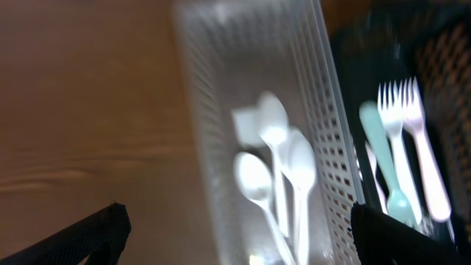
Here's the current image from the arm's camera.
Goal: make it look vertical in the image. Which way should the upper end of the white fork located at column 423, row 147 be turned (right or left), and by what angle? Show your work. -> Ends: upper column 405, row 80; lower column 443, row 222
Result: turn it right by 15 deg
